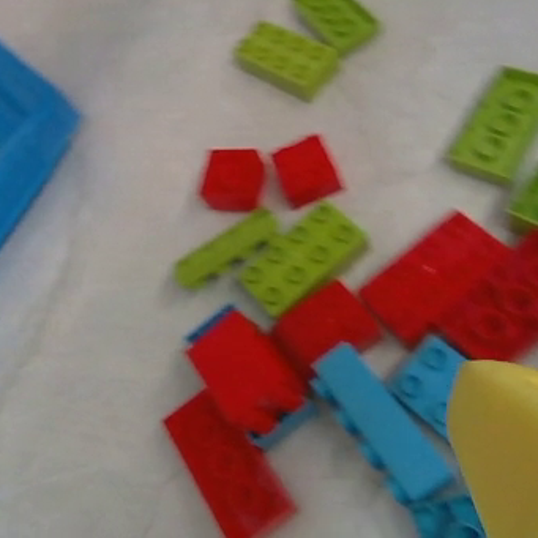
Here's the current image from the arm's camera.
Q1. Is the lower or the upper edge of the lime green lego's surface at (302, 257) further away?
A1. Upper.

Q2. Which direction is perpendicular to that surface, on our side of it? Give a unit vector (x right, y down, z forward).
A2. [-0.26, -0.38, -0.89]

